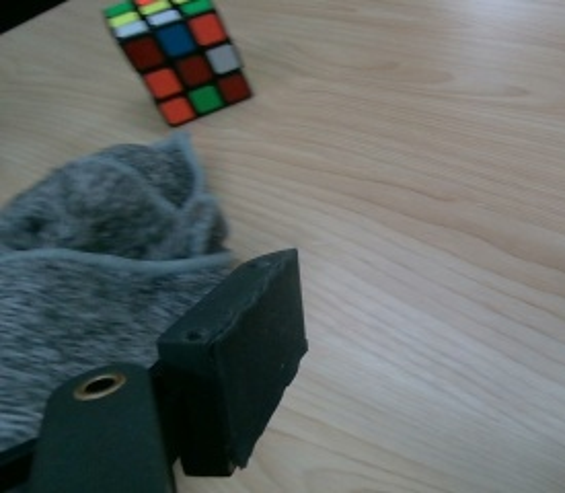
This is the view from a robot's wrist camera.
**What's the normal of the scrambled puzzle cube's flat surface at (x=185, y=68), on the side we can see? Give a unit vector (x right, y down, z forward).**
x=0.29, y=0.64, z=-0.72

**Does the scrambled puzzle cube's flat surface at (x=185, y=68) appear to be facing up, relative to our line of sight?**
No.

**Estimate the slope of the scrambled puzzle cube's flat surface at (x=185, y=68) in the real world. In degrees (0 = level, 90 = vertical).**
89°.

